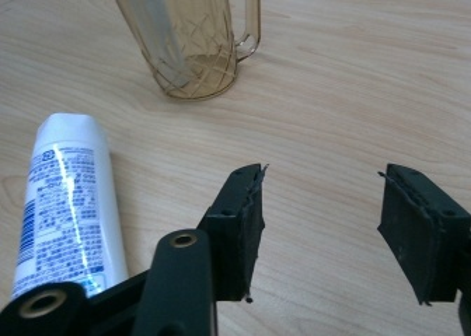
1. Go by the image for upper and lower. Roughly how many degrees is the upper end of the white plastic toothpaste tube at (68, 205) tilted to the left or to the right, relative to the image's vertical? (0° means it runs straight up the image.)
0°
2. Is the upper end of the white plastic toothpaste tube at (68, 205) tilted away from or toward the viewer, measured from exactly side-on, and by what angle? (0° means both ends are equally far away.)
31° away
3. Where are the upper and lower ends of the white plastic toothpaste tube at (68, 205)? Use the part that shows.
(68, 113) and (68, 301)
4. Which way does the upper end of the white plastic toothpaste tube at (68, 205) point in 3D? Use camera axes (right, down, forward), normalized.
(-0.25, -0.82, 0.52)
